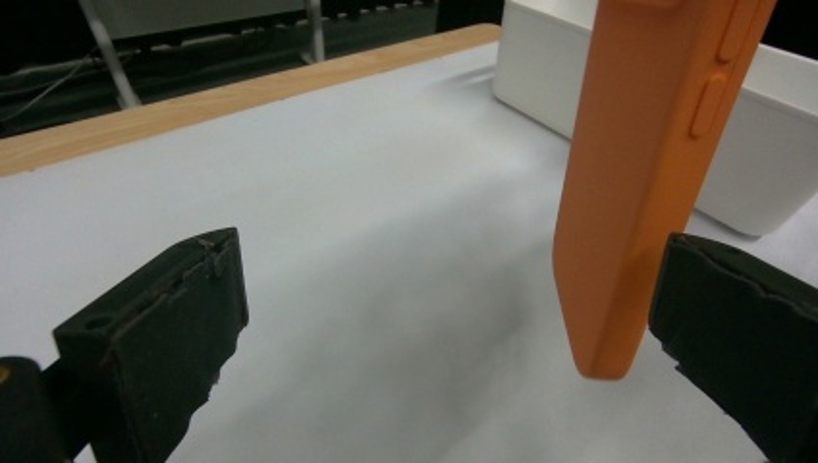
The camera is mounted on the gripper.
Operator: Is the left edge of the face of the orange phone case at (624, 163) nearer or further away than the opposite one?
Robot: Further away
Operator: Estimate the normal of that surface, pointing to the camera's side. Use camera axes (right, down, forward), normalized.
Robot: x=-0.99, y=-0.10, z=0.09
